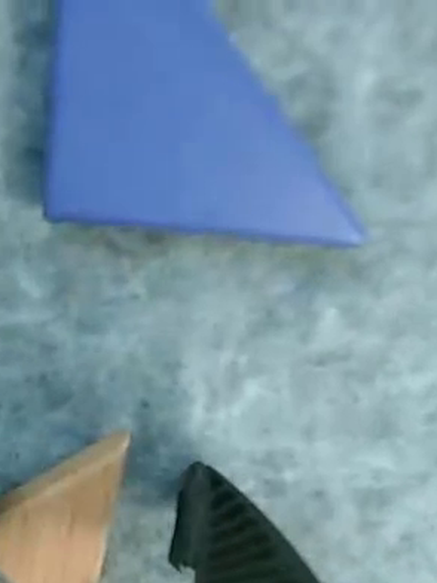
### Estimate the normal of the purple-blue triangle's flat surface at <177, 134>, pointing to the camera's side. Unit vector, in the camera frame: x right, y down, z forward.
x=0.18, y=0.24, z=-0.95

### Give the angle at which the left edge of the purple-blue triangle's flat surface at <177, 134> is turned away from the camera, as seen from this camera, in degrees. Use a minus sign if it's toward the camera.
-7

